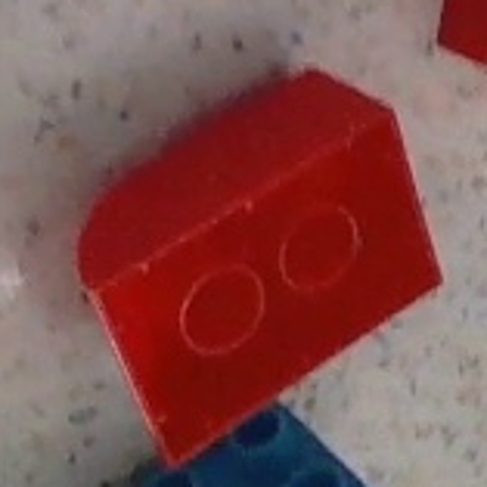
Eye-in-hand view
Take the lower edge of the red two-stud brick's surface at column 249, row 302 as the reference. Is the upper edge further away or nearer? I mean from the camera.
Nearer
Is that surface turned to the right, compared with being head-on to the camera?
Yes
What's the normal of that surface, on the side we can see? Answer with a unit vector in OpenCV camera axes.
(0.50, 0.36, -0.79)
